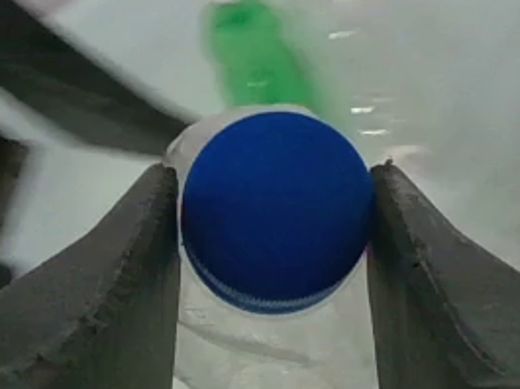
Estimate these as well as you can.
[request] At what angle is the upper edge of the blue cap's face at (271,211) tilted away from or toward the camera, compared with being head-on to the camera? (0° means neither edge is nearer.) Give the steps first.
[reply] Normal (right, down, forward): x=0.00, y=-0.25, z=-0.97
Result: Away from the camera by 13 degrees
